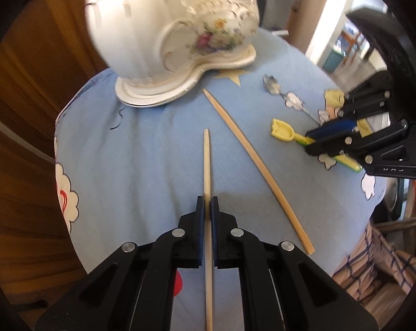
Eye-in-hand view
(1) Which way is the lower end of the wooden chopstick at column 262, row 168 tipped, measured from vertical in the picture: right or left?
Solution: right
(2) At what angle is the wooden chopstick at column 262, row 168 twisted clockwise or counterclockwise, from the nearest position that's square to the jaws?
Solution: counterclockwise by 35 degrees
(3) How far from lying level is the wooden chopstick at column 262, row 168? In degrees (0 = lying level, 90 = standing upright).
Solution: 1 degree
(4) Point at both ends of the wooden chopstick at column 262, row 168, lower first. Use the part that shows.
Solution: column 311, row 253 and column 203, row 89
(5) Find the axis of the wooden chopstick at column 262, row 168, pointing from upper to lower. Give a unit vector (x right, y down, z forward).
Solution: x=0.49, y=0.82, z=-0.28
